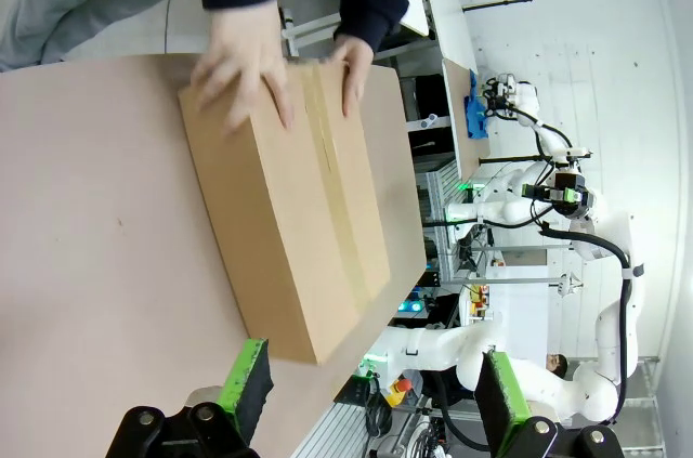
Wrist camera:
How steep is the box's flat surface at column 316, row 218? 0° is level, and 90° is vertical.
1°.
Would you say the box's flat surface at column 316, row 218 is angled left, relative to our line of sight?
Nope.
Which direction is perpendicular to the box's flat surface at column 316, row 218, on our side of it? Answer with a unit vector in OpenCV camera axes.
(0.87, -0.04, -0.49)
